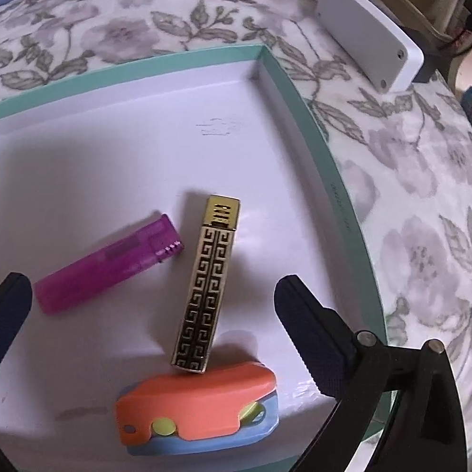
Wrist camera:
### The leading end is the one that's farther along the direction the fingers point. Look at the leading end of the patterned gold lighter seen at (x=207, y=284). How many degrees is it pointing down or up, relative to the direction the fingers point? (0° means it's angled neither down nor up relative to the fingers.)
Up by 52 deg.

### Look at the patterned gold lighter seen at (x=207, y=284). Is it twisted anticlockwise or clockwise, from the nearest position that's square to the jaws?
Clockwise.

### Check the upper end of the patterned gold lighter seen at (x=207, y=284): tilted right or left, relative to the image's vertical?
Right.

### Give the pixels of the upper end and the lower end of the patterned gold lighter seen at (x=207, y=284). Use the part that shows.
(x=223, y=196) and (x=187, y=371)

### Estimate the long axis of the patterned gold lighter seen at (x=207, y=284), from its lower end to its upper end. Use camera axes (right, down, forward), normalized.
(0.14, -0.95, 0.30)

